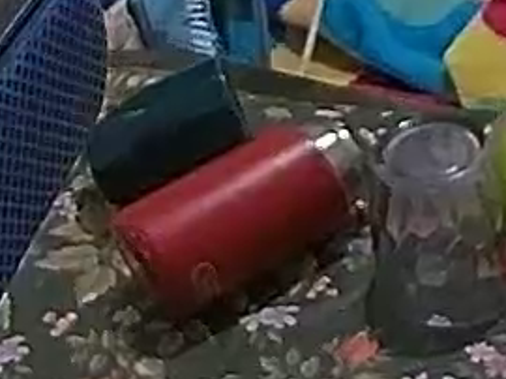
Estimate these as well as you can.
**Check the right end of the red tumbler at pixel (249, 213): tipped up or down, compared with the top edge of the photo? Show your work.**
Ends: right (361, 150); left (135, 273)
Result: Up.

